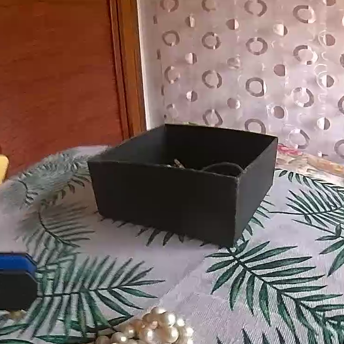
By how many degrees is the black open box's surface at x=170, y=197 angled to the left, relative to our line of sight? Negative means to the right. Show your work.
Normal (right, down, forward): [-0.49, 0.37, -0.79]
Result: 33

